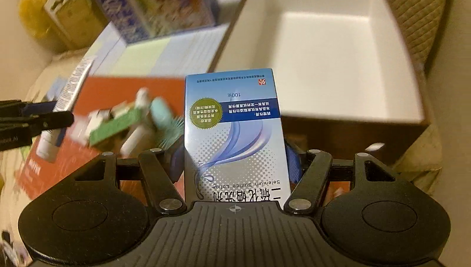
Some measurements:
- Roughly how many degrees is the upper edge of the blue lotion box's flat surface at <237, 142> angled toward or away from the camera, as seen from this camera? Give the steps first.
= Normal (right, down, forward): [-0.07, -0.29, -0.95]
Result: Away by 15 deg.
